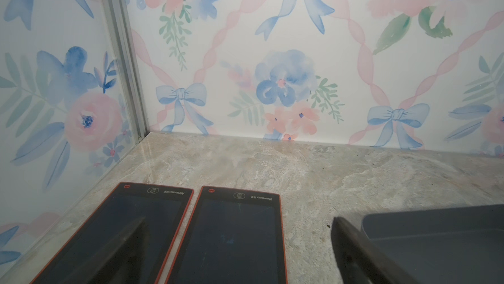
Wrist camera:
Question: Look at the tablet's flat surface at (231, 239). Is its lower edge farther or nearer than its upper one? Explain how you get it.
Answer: Normal (right, down, forward): [0.04, -0.85, -0.53]
Result: nearer

